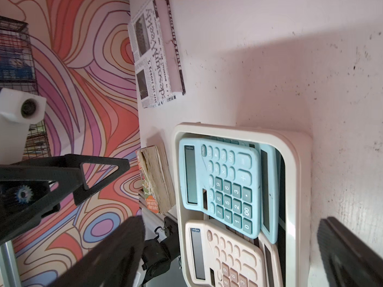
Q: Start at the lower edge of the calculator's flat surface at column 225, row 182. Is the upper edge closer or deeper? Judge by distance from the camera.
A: Closer.
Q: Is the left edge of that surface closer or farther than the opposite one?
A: Farther.
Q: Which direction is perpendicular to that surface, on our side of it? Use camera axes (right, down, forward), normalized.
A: [-0.79, 0.19, -0.59]
